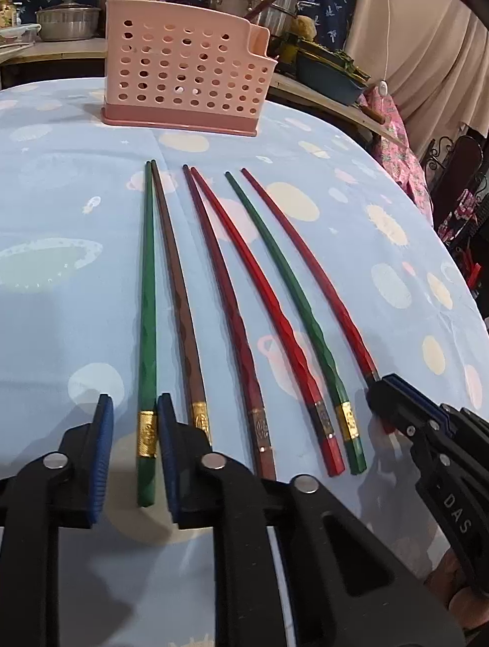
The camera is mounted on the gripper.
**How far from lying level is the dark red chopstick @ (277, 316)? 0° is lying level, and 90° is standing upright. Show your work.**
Ends: lower (337, 475); upper (191, 168)
Axis, upper to lower (right, down, forward): [0.37, 0.85, -0.38]
Up: [0.37, -0.51, -0.78]
Result: 0°

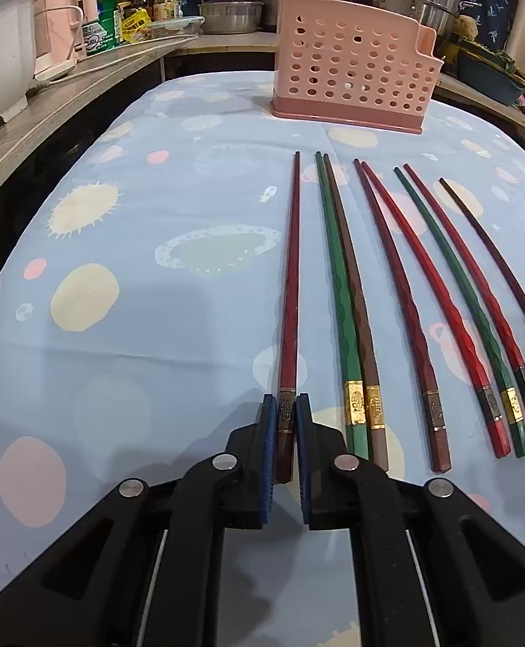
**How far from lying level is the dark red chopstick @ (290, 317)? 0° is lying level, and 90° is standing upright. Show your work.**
Ends: lower (282, 482); upper (297, 151)
Axis, upper to lower (right, down, forward): [-0.08, 0.86, -0.50]
Up: [0.01, -0.49, -0.87]
Result: 0°

